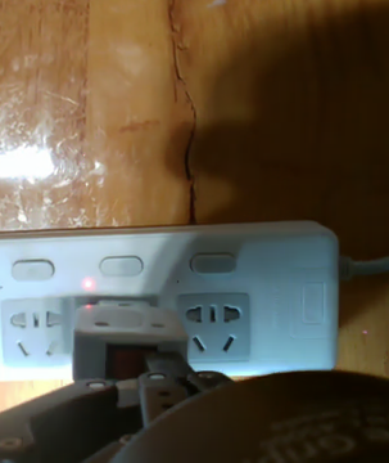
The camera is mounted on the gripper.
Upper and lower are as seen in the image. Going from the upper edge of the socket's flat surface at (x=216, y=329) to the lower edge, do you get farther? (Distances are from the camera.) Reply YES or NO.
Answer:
YES
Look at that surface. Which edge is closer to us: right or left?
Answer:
left
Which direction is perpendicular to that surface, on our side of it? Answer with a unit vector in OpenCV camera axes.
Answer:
(0.18, 0.10, -0.98)
